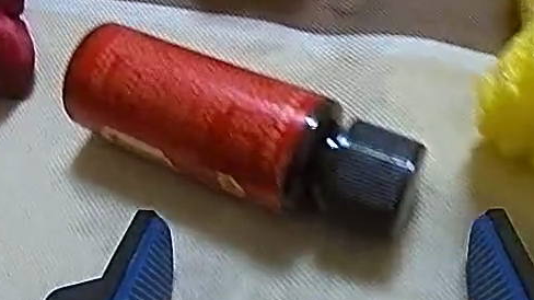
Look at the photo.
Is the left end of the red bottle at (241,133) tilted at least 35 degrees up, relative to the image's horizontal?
nope
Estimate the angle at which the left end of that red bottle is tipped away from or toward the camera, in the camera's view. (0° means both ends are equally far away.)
19 degrees away from the camera
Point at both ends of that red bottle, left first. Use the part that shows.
(70,60) and (414,200)
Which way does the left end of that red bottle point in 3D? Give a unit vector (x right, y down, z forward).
[-0.90, -0.36, 0.25]
